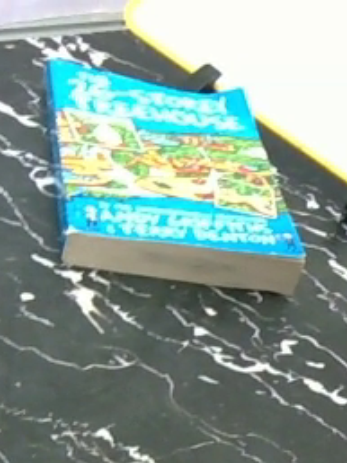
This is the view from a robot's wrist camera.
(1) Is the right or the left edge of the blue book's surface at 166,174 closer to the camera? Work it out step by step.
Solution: Normal (right, down, forward): (0.16, -0.82, -0.56)
Result: left
